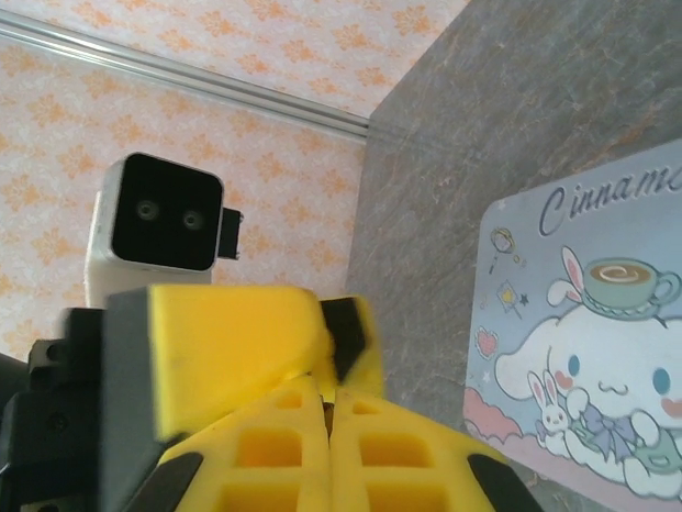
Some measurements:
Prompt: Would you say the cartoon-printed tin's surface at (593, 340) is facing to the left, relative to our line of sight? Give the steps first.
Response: Normal (right, down, forward): [-0.94, -0.17, -0.29]
Result: Yes

